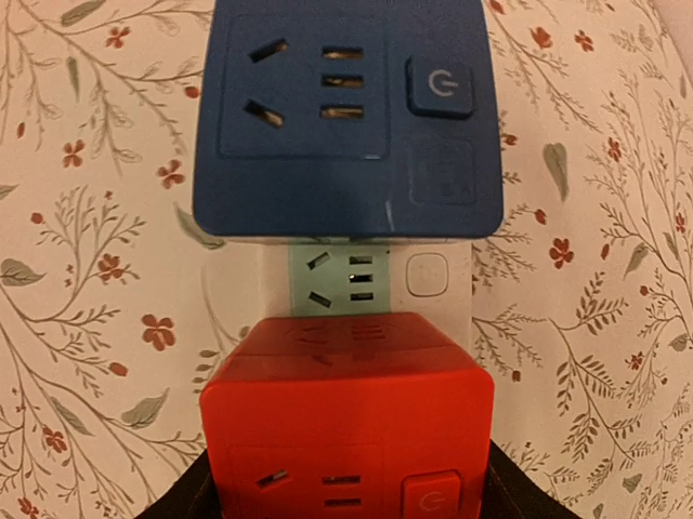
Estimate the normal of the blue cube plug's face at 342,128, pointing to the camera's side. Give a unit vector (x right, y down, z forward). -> (0.08, 0.03, -1.00)
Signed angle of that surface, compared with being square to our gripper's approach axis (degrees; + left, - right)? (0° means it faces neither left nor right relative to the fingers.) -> -5
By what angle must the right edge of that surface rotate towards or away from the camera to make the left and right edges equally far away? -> Turn it 4 degrees towards the camera
